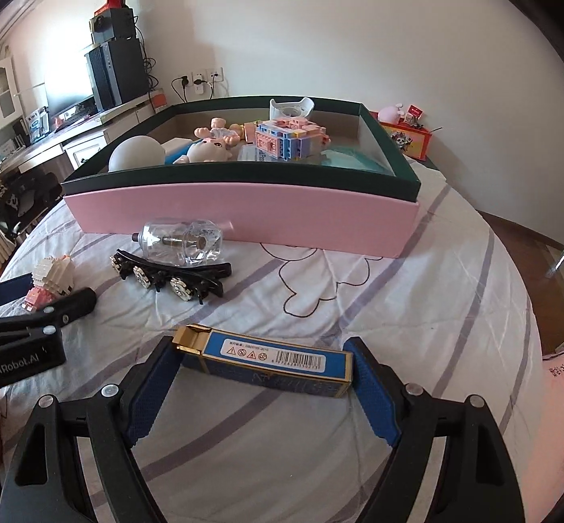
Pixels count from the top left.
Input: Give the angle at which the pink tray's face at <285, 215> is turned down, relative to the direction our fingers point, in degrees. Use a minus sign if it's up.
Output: 36
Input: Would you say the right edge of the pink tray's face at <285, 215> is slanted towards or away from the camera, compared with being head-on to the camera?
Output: Towards
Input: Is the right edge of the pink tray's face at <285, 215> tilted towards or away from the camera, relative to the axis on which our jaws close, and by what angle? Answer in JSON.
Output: {"direction": "towards", "degrees": 11}
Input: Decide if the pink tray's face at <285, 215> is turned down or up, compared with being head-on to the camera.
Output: Down
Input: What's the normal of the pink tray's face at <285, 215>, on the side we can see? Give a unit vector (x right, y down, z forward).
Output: (-0.13, 0.73, -0.67)
